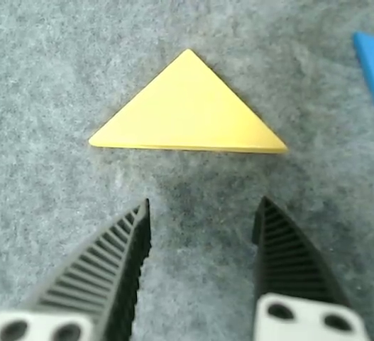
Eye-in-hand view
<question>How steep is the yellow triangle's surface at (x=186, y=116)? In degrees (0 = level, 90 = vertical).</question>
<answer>3°</answer>
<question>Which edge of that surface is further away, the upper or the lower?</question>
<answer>Upper</answer>
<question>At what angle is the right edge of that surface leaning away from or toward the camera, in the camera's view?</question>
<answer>14° toward</answer>
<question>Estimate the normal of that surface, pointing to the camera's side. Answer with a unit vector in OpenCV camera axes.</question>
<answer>[-0.22, -0.17, -0.96]</answer>
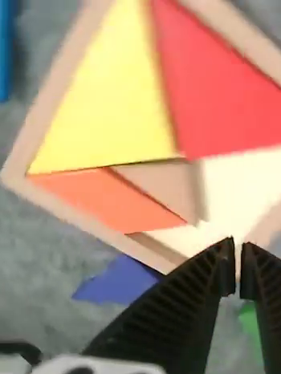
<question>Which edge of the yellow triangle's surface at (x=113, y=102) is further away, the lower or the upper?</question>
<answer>Lower</answer>
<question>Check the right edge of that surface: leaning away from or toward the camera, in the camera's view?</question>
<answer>Toward</answer>
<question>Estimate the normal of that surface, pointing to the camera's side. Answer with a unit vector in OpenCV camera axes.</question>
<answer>[-0.32, 0.40, -0.86]</answer>
